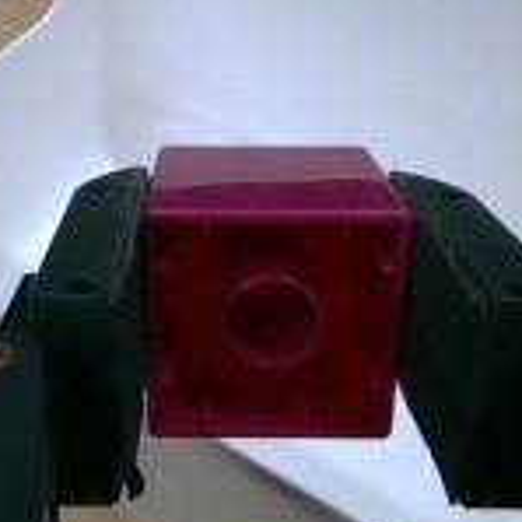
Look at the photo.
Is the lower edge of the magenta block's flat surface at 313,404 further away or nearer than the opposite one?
further away
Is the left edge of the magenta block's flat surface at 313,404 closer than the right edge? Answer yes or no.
yes
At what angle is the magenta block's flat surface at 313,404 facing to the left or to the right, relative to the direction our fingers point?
0°
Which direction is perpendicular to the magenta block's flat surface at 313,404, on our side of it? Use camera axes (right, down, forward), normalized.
x=0.07, y=0.30, z=-0.95
